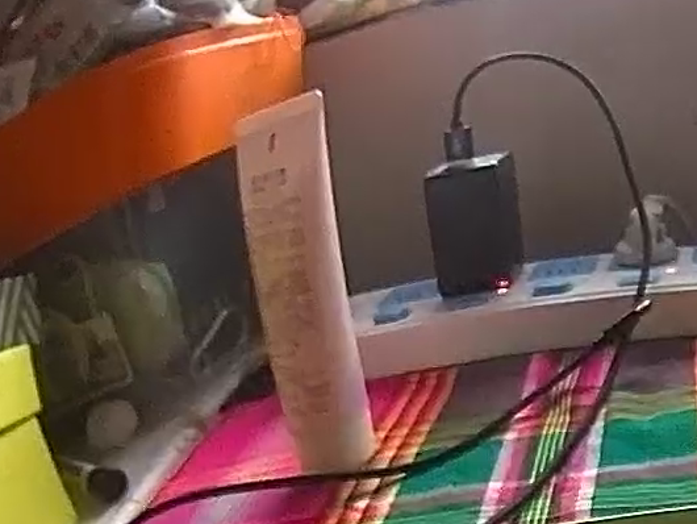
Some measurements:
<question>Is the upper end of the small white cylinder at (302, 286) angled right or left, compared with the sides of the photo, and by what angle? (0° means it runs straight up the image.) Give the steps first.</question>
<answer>Ends: upper (290, 96); lower (335, 475)
Result: left by 7°</answer>
